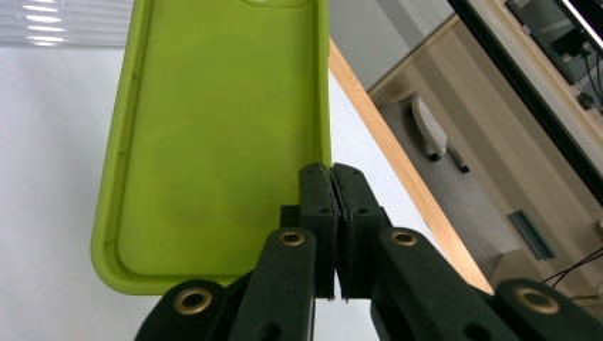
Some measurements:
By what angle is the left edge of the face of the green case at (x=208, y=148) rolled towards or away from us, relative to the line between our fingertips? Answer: 3 deg towards
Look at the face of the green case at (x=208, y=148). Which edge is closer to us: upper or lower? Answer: lower
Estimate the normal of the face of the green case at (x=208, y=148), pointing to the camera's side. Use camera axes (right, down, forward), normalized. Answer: (0.06, -0.19, -0.98)
